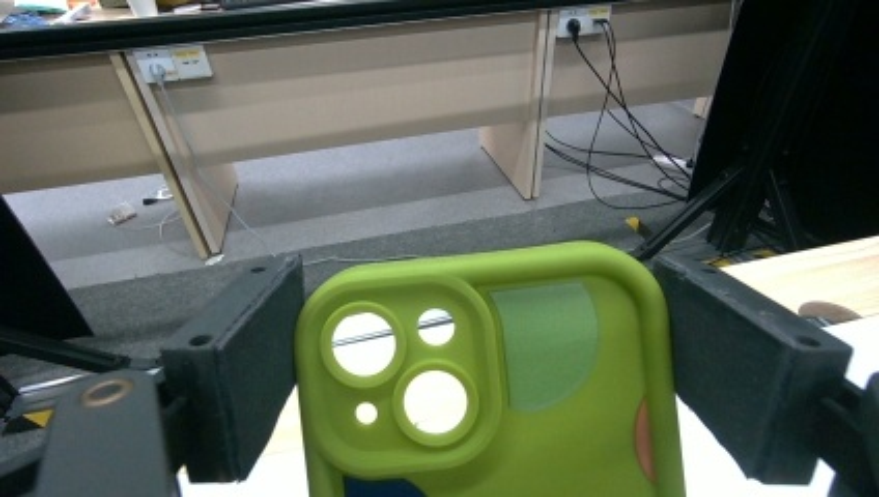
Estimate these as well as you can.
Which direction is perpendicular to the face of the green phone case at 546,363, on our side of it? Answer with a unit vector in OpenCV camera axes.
x=0.01, y=0.04, z=-1.00

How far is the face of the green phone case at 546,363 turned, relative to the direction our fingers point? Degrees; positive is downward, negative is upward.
-15

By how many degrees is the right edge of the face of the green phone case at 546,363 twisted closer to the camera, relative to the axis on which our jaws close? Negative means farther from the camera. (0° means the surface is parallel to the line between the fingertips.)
0

